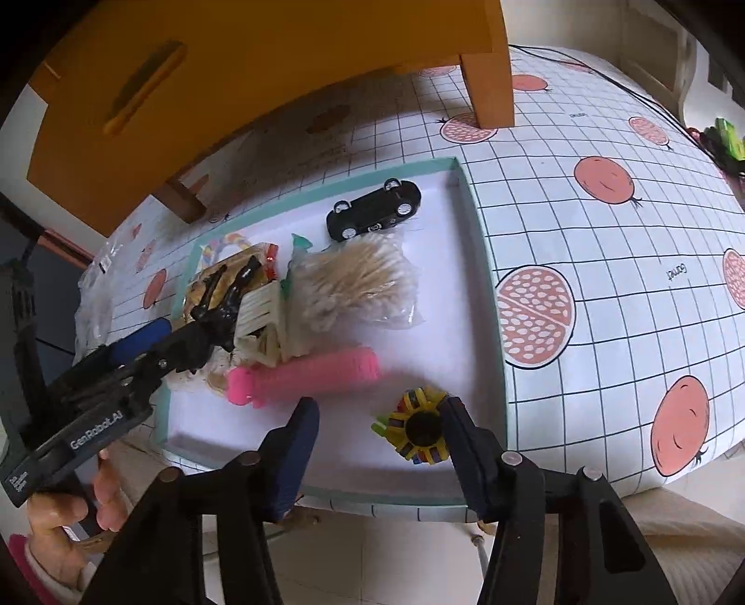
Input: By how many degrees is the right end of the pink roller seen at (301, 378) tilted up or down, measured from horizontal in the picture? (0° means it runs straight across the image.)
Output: 12 deg up.
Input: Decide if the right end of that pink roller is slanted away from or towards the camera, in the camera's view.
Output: Towards.
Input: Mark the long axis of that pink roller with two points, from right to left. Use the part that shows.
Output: (377, 361) and (226, 393)
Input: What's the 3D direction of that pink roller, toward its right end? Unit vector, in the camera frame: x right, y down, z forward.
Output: x=0.95, y=-0.26, z=-0.18
